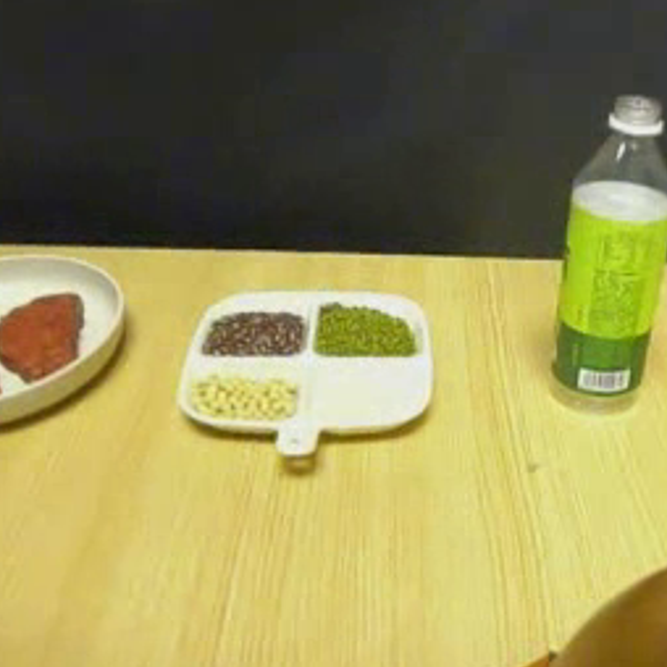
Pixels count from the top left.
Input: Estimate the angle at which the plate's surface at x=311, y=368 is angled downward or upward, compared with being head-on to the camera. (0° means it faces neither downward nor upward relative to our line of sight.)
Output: 53 degrees up.
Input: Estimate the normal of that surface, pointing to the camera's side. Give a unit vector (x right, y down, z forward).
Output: (-0.06, -0.83, -0.56)
